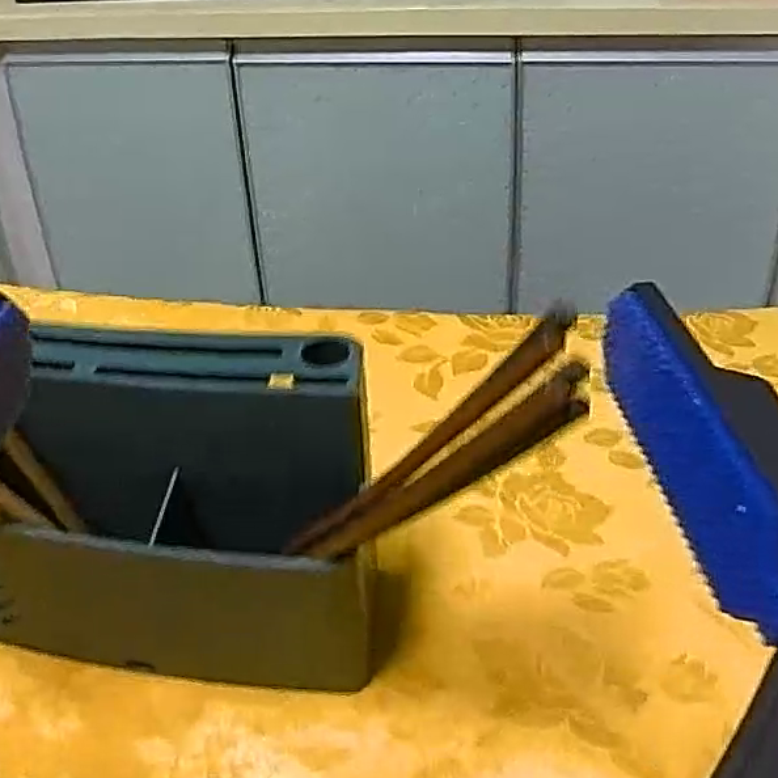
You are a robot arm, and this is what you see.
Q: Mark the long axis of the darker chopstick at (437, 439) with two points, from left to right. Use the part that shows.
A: (288, 555) and (577, 313)
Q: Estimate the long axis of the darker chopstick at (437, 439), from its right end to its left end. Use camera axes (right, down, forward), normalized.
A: (-0.53, 0.52, 0.67)
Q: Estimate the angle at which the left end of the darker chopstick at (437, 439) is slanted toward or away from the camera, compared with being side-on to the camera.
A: 45° away
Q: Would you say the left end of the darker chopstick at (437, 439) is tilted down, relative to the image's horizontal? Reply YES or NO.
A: YES
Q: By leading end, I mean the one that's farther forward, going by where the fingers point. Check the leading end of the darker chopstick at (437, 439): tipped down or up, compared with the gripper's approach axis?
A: down
